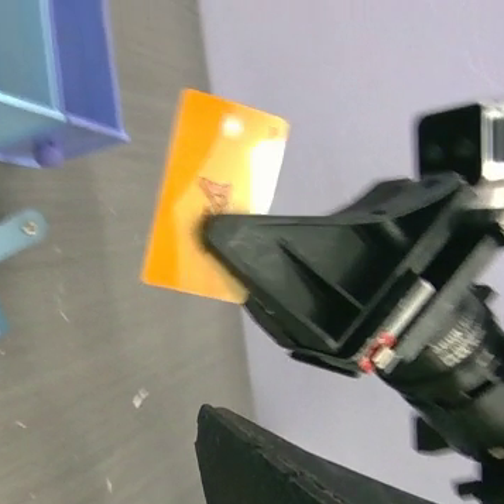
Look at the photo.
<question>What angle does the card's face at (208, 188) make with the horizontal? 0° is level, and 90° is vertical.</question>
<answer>44 degrees.</answer>
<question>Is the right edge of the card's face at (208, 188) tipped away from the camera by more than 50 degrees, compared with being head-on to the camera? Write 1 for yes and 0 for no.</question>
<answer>0</answer>
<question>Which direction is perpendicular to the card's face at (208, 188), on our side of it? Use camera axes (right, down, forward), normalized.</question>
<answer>[0.48, -0.01, -0.88]</answer>
